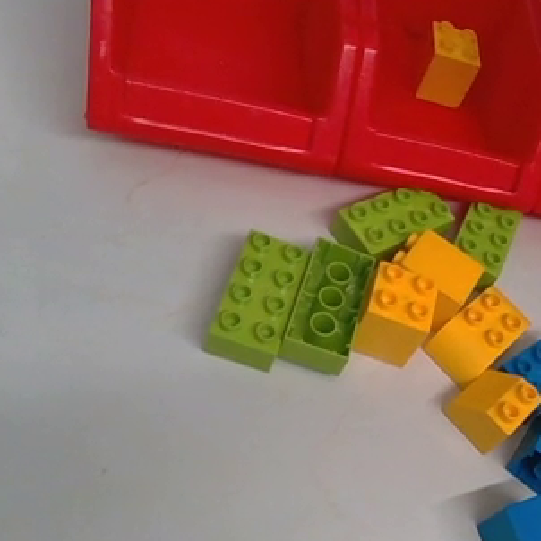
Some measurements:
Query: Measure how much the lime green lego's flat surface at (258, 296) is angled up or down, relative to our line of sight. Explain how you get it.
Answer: Normal (right, down, forward): [0.26, -0.53, -0.80]
Result: up by 31°
